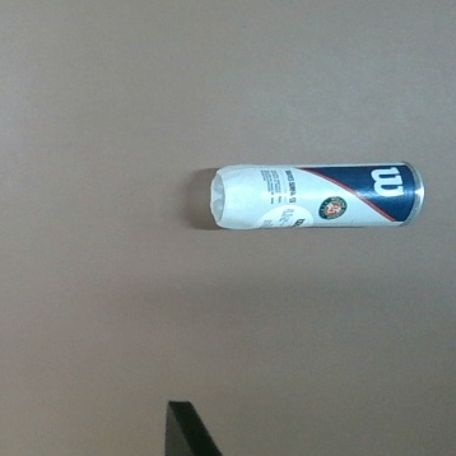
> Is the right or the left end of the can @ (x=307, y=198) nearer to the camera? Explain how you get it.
Ends: right (x=423, y=194); left (x=210, y=200)
Axis, left to right (right, down, forward): [0.96, -0.02, 0.27]
Result: The left end
